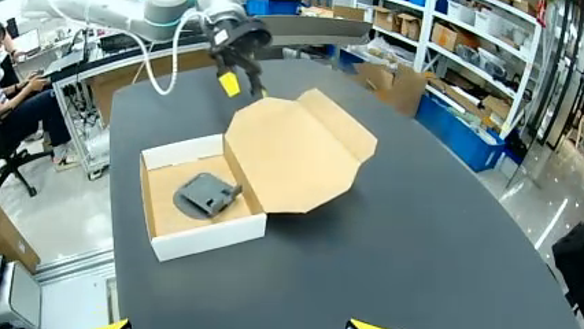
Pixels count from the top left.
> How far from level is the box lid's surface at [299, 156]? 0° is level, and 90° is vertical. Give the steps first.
Normal (right, down, forward): x=-0.22, y=-0.66, z=-0.72
Up: x=0.10, y=-0.80, z=-0.59
Result: 21 degrees
